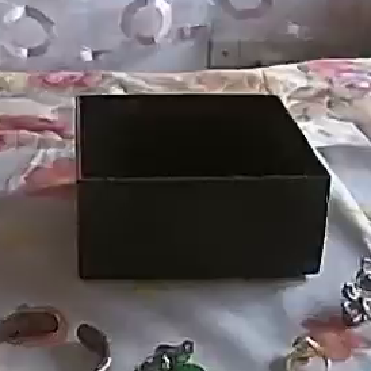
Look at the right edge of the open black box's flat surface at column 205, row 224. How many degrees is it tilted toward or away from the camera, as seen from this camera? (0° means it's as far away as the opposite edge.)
8° away.
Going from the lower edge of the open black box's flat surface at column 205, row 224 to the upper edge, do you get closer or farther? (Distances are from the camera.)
Closer.
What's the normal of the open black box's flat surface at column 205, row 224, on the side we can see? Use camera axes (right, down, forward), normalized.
(0.10, 0.42, -0.90)
